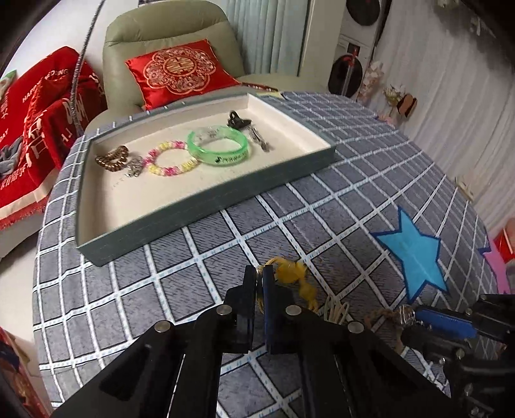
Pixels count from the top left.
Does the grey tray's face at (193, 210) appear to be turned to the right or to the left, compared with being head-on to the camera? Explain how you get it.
Normal (right, down, forward): x=0.54, y=0.69, z=-0.48
Result: right
